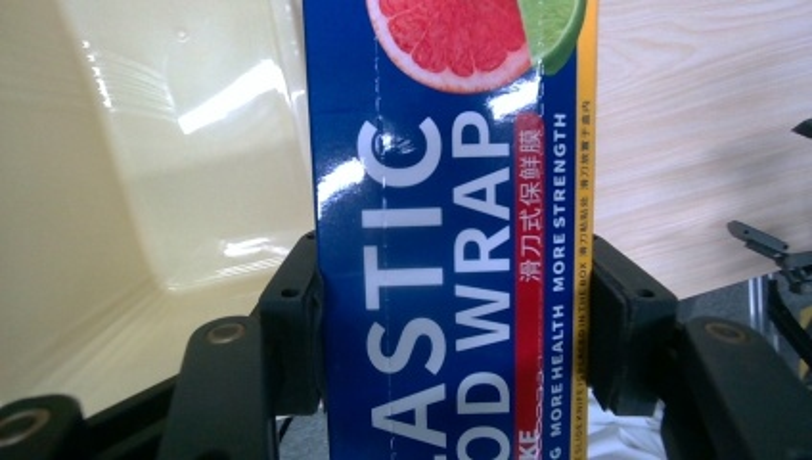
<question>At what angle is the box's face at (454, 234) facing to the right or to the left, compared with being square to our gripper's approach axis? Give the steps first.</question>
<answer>Normal (right, down, forward): (0.02, 0.12, -0.99)
Fingers: (0.00, -0.30, 0.95)
Result: To the right by 1°.</answer>
